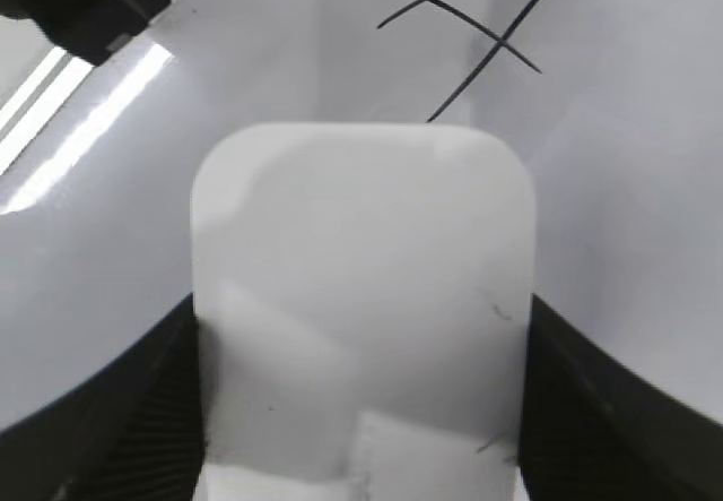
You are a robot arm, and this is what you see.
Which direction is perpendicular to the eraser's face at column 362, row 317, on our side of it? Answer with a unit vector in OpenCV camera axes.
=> x=-0.05, y=0.15, z=-0.99
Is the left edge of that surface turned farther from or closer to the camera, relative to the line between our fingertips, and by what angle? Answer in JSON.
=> {"direction": "farther", "degrees": 4}
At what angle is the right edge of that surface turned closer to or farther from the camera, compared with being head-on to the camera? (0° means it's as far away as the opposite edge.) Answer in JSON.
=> {"direction": "closer", "degrees": 3}
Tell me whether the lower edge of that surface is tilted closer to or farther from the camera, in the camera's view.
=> farther
